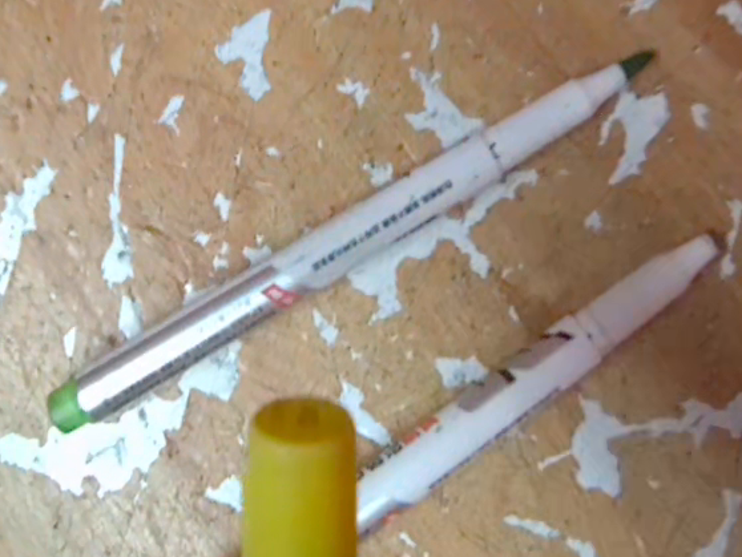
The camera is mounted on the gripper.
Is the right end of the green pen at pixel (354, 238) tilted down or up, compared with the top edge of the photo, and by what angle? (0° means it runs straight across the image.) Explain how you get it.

Ends: right (653, 58); left (51, 419)
Result: Up by 31 degrees

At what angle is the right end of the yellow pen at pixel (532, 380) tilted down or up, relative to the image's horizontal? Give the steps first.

Ends: right (715, 239); left (351, 518)
Result: Up by 37 degrees

